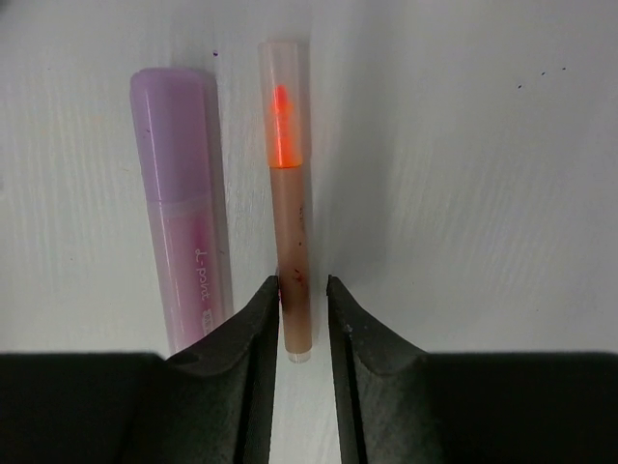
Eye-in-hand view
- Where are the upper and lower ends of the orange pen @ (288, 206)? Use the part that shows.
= (277, 42) and (299, 362)
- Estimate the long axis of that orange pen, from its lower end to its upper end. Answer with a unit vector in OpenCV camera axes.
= (-0.05, -0.96, -0.29)
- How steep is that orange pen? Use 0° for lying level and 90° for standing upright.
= 3°
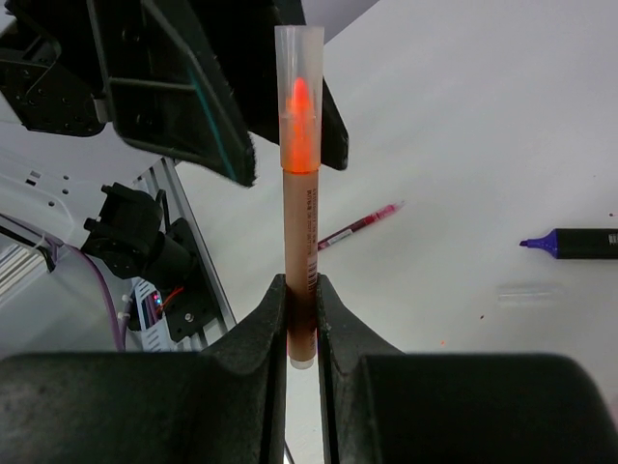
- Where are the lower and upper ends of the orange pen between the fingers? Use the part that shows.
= (301, 367) and (299, 26)
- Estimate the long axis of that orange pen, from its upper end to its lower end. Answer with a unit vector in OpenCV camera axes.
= (0.00, 0.92, 0.40)
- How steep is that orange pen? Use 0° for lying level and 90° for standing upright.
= 50°
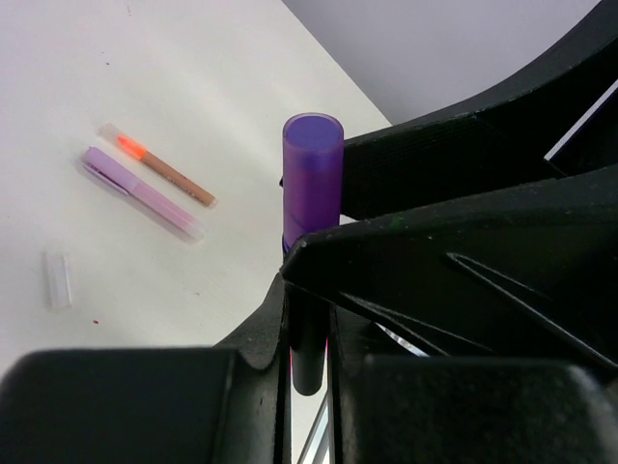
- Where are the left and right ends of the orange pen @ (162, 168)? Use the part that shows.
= (103, 127) and (215, 204)
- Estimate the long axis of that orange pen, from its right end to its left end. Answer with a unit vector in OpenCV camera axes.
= (-0.77, -0.56, -0.30)
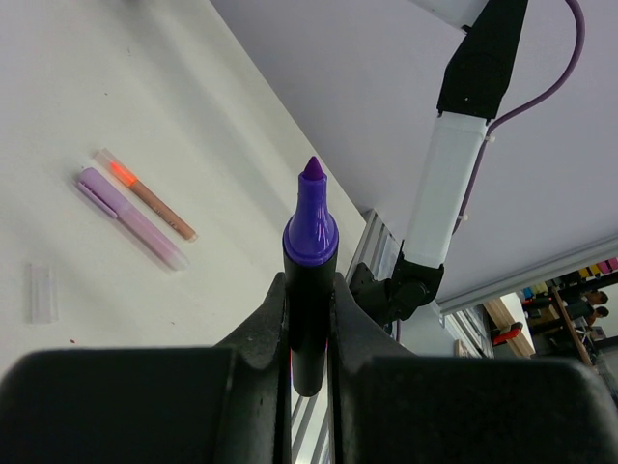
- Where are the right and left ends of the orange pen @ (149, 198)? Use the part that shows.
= (195, 239) and (98, 152)
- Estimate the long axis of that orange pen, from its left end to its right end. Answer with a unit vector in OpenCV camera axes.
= (0.64, 0.68, 0.35)
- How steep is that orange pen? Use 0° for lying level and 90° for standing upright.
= 0°
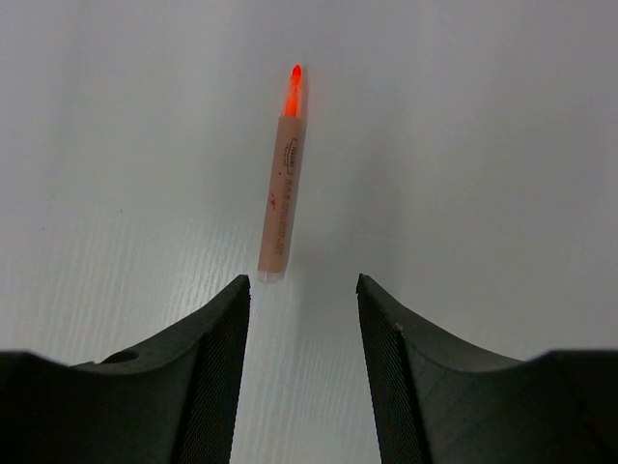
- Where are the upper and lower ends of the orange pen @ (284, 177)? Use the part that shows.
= (299, 65) and (270, 283)
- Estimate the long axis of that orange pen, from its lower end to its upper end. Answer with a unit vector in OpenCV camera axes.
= (0.13, -0.99, -0.03)
